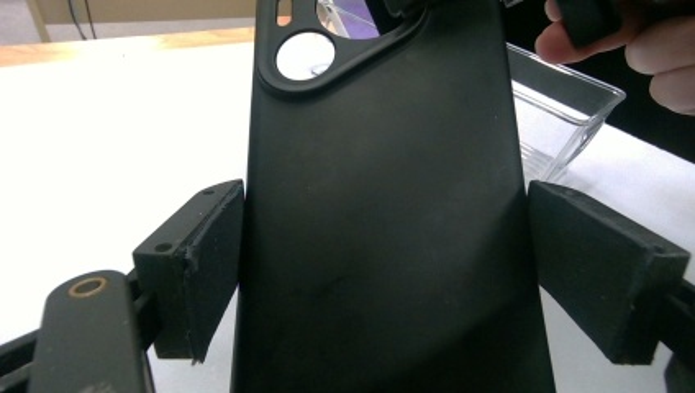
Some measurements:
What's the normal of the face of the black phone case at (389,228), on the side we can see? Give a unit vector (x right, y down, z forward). (-0.02, -0.26, -0.96)
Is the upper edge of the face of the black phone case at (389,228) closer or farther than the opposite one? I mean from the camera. farther
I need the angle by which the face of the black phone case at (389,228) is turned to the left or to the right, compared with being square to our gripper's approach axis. 2 deg to the left
